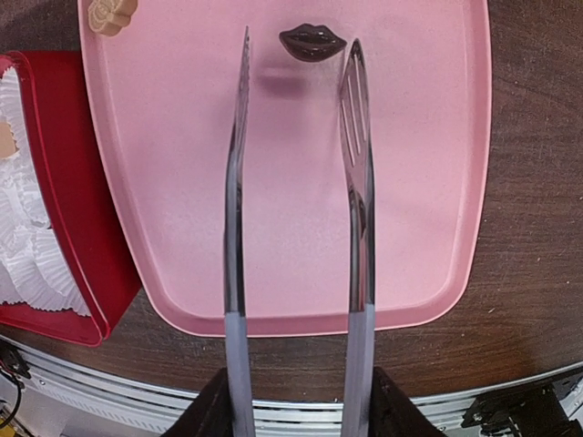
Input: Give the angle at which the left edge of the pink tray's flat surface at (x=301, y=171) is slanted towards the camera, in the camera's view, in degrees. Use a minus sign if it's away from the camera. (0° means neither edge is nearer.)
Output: -1
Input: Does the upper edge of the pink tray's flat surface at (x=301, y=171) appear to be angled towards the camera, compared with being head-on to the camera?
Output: yes
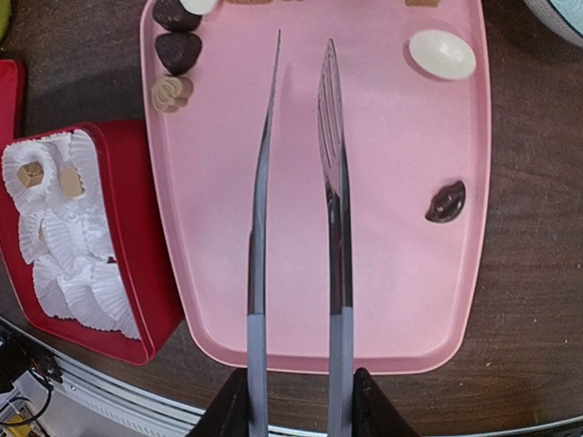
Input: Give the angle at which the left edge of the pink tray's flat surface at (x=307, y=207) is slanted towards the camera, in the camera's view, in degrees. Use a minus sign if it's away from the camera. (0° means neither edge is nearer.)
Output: -8
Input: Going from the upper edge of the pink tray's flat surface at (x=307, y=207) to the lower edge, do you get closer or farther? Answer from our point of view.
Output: farther
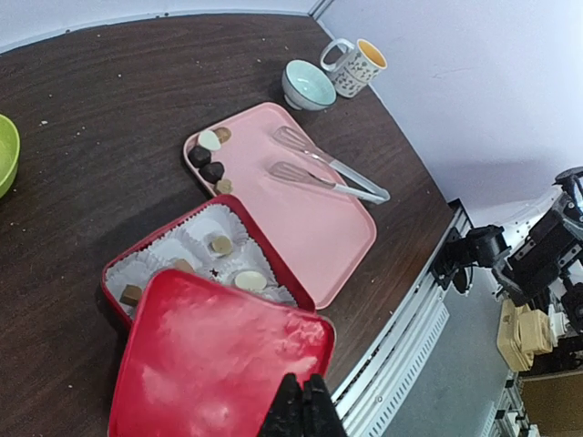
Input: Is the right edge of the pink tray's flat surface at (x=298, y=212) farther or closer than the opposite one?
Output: farther
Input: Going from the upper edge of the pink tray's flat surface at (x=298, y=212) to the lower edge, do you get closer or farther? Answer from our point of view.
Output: closer
